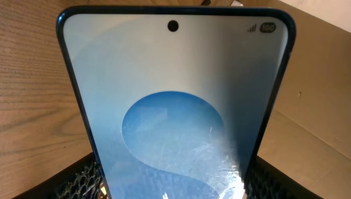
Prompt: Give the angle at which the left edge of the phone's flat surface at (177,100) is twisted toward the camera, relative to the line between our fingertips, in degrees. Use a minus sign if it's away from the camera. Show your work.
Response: Normal (right, down, forward): x=-0.05, y=0.43, z=-0.90
Line between the fingertips: x=1.00, y=0.01, z=0.00
Result: -3

